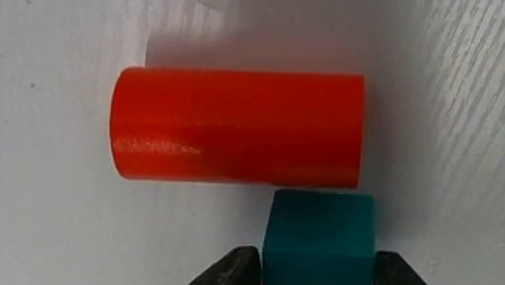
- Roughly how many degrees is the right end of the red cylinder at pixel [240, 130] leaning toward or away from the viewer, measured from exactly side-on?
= 8° toward
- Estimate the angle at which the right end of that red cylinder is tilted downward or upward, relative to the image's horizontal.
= 3° down
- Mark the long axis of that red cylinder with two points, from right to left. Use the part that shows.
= [363, 136] and [110, 124]
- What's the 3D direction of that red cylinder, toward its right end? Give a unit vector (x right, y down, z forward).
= [0.99, 0.04, -0.11]
